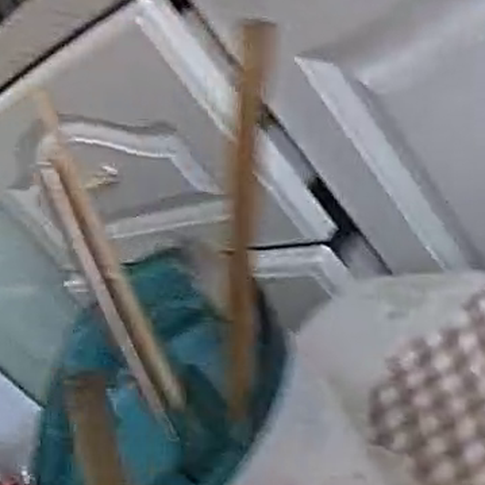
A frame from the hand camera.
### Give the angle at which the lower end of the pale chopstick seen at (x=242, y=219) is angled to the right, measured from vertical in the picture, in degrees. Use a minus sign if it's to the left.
-2

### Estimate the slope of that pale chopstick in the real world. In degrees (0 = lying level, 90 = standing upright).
53 deg

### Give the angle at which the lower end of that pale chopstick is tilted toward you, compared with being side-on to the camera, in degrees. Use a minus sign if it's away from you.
-29

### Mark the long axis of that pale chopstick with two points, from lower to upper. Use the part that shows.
(x=244, y=421) and (x=255, y=19)

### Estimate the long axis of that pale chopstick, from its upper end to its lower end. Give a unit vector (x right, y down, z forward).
[0.00, 0.88, 0.48]

